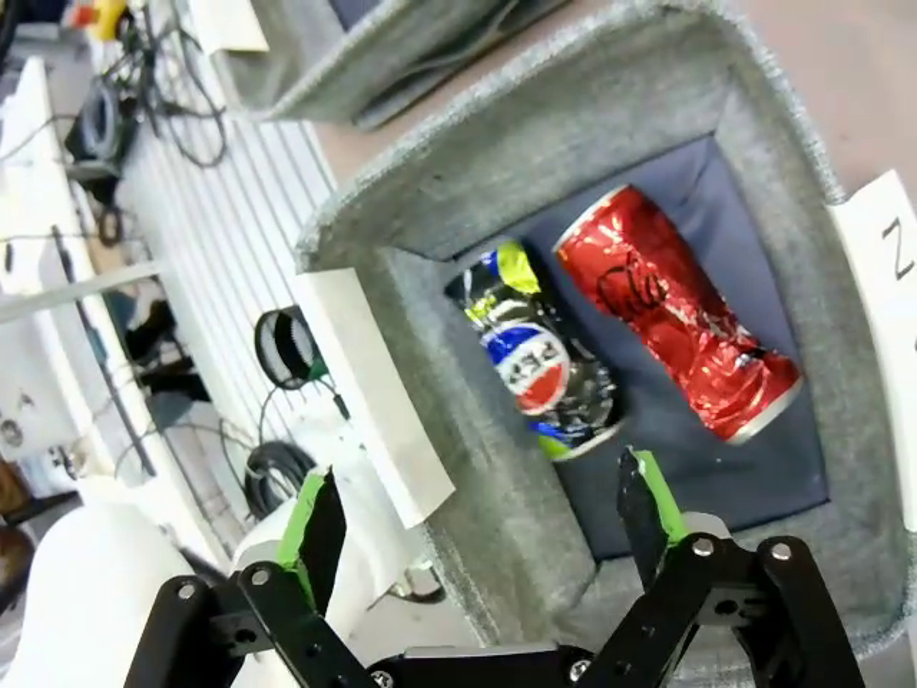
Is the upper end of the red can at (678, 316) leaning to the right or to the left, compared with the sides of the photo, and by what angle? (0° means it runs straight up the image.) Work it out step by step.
Ends: upper (585, 211); lower (763, 426)
Result: 40 deg to the left

